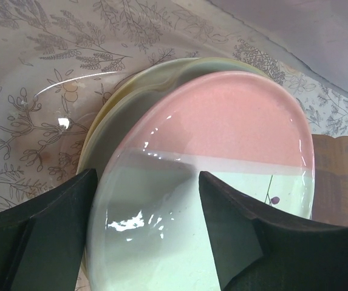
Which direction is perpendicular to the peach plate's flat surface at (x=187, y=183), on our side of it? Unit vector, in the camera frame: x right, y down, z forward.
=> [0.53, 0.17, -0.83]
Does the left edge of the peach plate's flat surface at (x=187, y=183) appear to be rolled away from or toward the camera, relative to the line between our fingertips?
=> toward the camera
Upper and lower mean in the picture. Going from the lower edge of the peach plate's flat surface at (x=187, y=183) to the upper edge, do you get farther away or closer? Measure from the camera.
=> closer
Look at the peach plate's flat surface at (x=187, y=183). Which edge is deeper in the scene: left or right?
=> the right edge
